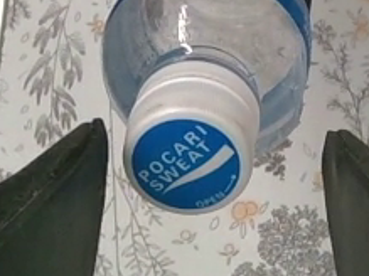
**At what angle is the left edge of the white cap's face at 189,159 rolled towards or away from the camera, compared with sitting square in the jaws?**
Towards by 1 degree

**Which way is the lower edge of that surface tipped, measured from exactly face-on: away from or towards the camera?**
Away

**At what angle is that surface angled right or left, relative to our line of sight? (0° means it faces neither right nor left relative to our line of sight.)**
Left by 3 degrees

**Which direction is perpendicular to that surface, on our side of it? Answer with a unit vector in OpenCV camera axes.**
x=-0.05, y=0.49, z=-0.87

